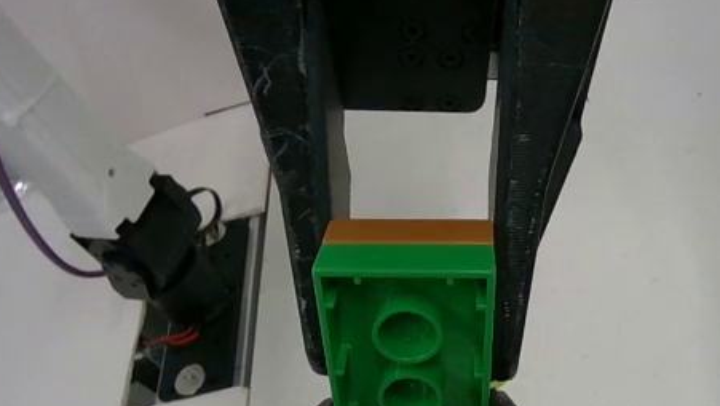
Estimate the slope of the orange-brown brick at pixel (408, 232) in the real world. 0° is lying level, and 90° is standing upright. 18°
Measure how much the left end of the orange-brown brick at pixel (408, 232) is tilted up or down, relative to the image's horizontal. 1° up
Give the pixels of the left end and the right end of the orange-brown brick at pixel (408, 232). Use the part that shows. (323, 231) and (492, 233)
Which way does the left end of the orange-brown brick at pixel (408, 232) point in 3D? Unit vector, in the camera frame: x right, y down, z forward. [-0.99, 0.00, 0.10]
